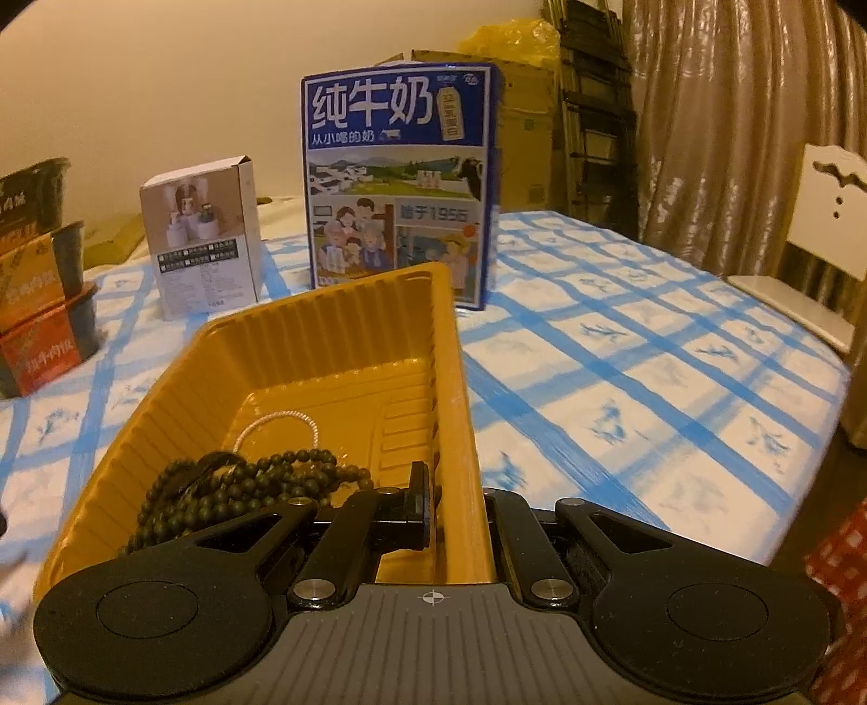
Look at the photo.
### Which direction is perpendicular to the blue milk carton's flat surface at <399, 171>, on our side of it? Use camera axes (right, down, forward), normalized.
(-0.27, 0.47, -0.84)

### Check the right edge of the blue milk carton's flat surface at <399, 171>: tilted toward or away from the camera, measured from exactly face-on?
toward

